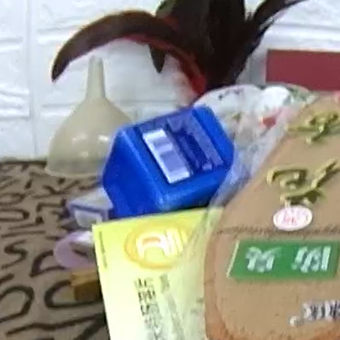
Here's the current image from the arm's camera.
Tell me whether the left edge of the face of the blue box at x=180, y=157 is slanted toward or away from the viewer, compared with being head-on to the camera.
toward
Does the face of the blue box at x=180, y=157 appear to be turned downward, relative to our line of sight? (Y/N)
N
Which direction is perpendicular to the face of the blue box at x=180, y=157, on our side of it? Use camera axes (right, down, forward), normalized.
[0.25, -0.52, -0.82]
